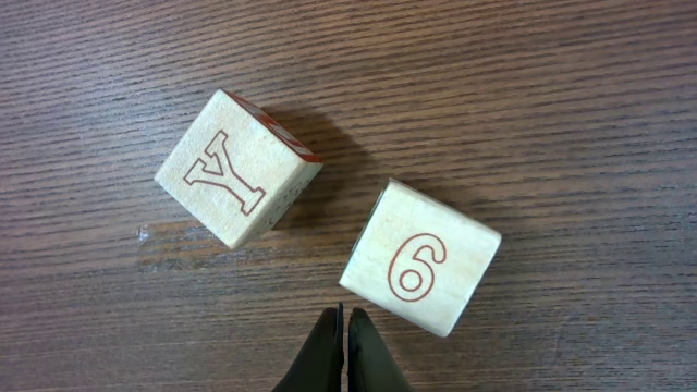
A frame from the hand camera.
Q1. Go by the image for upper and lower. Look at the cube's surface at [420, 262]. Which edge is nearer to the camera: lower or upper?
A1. the upper edge

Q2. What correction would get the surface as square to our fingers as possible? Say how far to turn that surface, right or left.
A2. turn it 5° right

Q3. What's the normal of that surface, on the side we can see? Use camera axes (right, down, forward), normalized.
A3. (-0.08, 0.08, -0.99)

